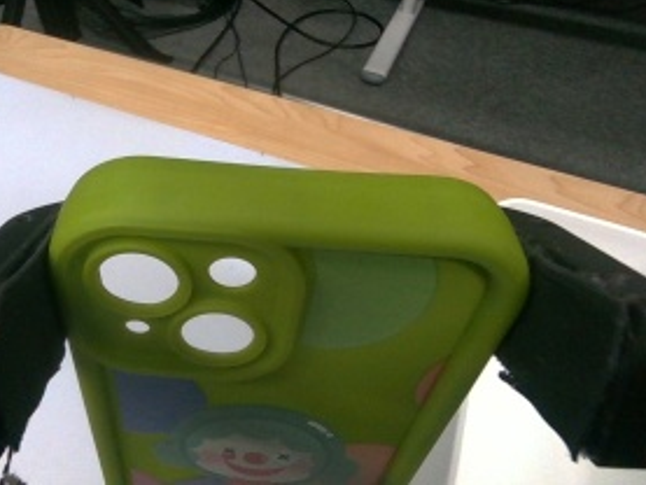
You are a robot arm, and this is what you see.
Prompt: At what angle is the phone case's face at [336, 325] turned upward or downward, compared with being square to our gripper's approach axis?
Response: Down by 18°

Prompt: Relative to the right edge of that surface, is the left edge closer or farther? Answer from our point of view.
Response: Closer

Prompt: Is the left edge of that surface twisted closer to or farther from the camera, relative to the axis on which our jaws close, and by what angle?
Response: Farther by 3°

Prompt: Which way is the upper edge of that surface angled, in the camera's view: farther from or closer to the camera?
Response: Closer

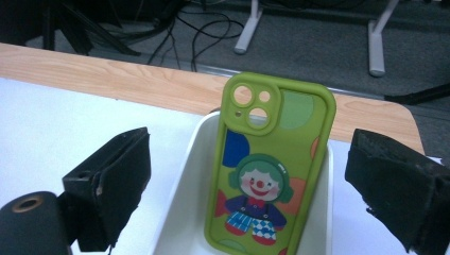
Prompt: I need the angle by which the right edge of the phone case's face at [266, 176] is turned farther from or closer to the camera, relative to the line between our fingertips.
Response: Closer by 18°

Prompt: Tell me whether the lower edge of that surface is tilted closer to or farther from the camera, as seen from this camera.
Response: Farther

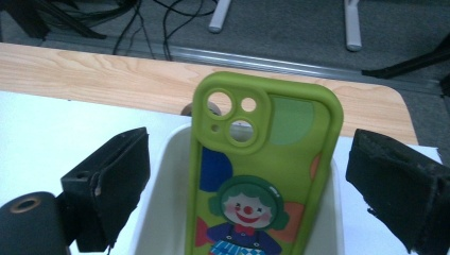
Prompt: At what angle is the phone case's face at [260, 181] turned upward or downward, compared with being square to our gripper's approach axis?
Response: Down by 3°

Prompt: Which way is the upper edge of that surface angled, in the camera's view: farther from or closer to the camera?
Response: Closer

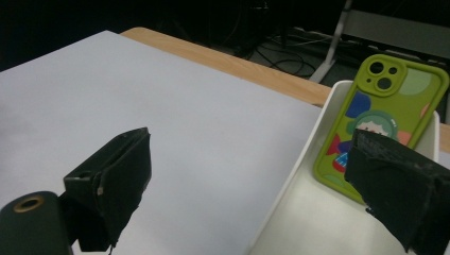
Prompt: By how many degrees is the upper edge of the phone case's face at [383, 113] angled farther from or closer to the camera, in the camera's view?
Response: Farther by 3°

